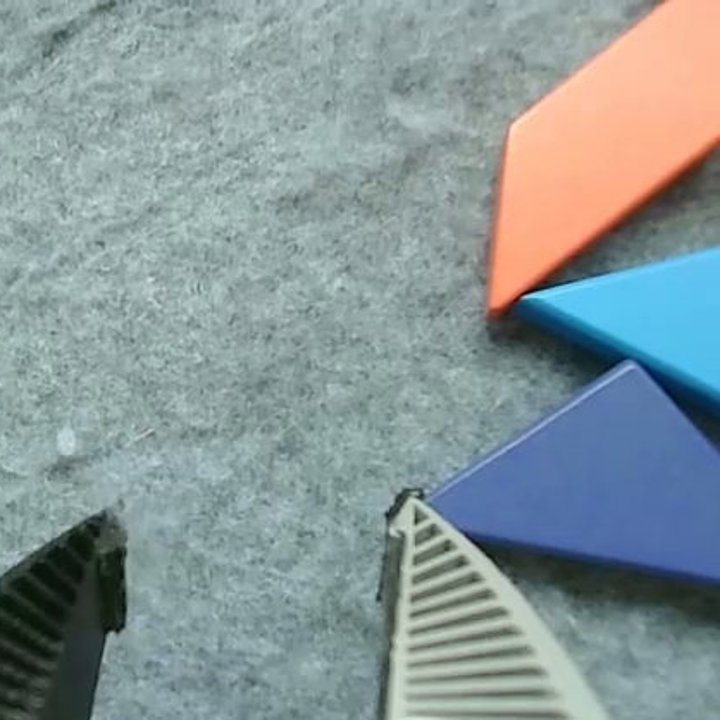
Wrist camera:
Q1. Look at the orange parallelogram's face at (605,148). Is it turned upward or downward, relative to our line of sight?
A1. upward

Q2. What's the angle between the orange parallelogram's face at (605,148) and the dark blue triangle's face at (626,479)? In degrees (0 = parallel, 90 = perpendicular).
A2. 6 degrees

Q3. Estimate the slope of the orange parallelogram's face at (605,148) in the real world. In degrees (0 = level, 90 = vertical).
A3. 3 degrees

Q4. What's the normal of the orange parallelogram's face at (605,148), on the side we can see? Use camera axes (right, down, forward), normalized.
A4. (-0.07, -0.22, -0.97)

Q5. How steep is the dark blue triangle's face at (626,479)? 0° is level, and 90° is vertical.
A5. 2 degrees

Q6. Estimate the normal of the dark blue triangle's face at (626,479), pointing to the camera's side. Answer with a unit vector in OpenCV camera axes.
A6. (0.02, -0.23, -0.97)

